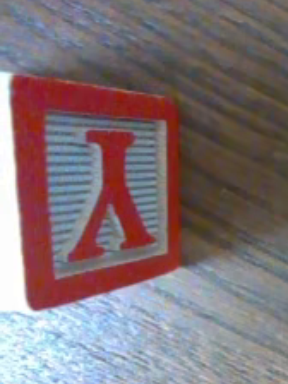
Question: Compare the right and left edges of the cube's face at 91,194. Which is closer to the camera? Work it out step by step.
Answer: Normal (right, down, forward): (0.79, 0.07, -0.61)
Result: Left.

